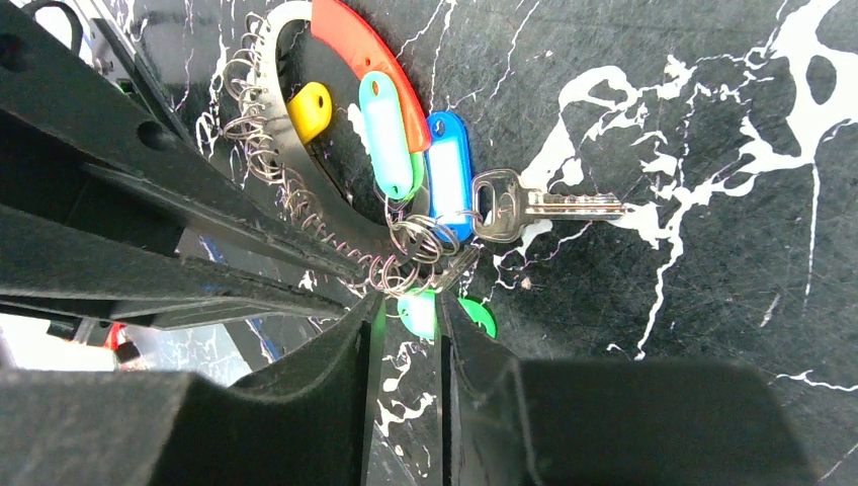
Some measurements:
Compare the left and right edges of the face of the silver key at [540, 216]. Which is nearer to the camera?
Right

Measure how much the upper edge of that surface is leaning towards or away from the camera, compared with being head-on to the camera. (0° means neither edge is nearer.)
Towards by 1 deg

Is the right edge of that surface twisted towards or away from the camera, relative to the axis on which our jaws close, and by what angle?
Towards by 39 deg

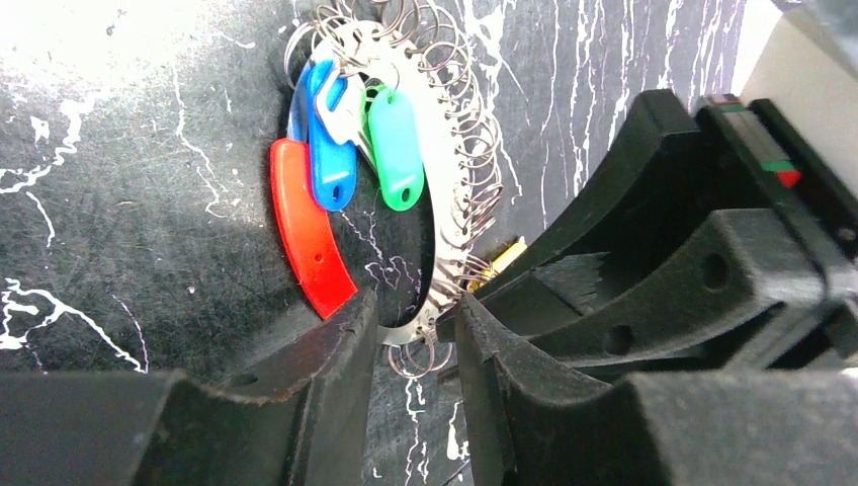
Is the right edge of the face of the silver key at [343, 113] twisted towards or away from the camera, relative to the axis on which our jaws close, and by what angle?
Away by 61 deg

